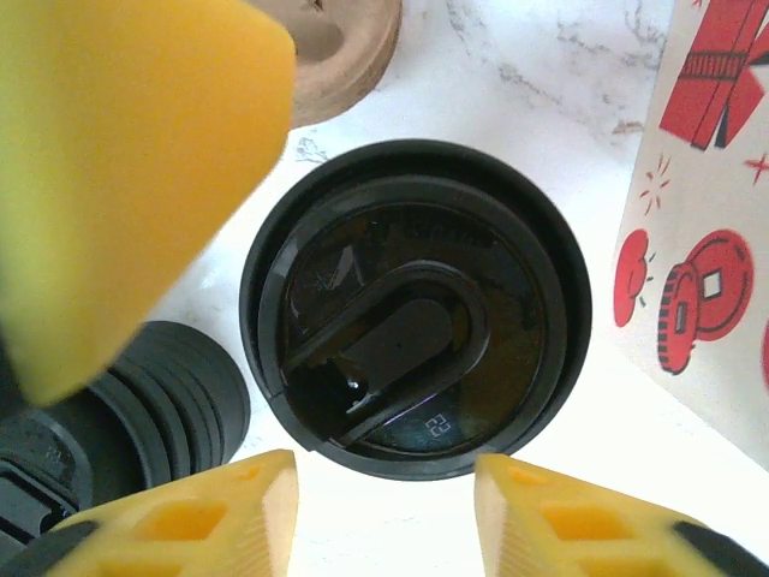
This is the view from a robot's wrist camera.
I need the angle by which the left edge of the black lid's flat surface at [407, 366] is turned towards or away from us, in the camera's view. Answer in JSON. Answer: {"direction": "none", "degrees": 0}
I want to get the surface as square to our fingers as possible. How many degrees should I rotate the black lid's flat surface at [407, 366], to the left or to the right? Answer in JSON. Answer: {"turn": "right", "degrees": 3}
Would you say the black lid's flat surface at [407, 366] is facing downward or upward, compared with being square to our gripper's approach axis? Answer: Up.
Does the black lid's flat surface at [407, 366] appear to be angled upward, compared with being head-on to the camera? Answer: No.
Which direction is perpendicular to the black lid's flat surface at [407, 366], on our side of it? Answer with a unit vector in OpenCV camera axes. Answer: [-0.05, 0.09, -0.99]
